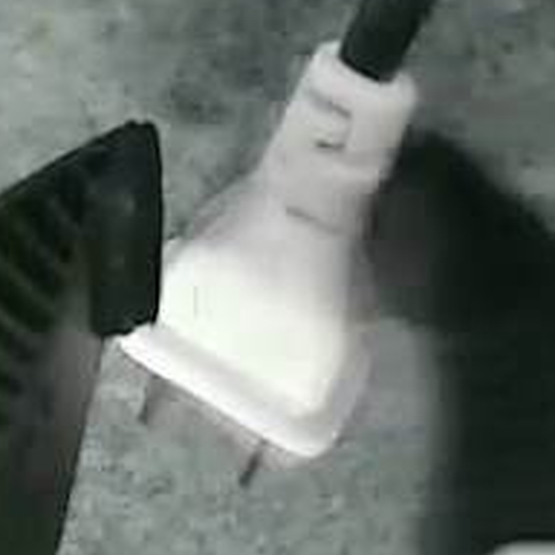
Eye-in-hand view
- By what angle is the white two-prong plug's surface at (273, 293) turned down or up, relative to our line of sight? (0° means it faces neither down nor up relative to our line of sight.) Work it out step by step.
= Normal (right, down, forward): [-0.09, 0.50, -0.86]
Result: down by 31 degrees
